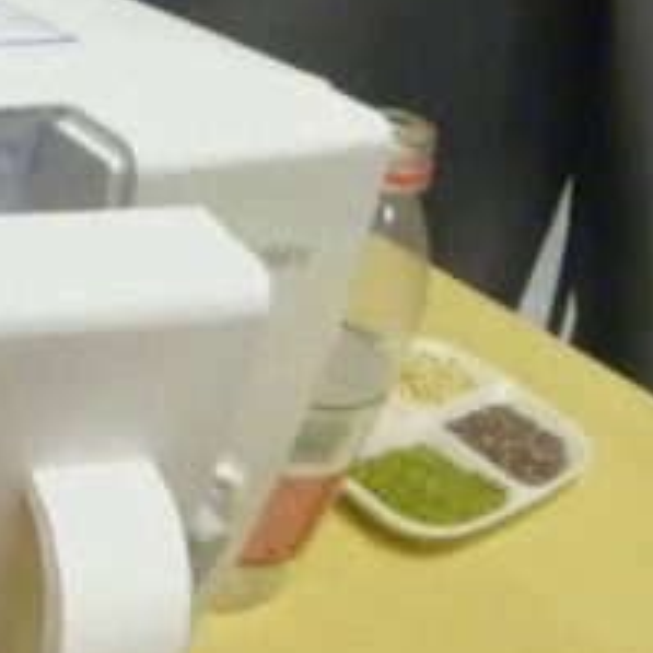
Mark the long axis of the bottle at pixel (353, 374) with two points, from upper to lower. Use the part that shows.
(429, 120) and (240, 617)
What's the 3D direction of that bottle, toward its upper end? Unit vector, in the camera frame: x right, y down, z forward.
[0.24, -0.87, -0.43]
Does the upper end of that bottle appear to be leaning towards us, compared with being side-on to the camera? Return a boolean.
True
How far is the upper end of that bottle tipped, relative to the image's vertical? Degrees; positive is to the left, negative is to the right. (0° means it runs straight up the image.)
-21
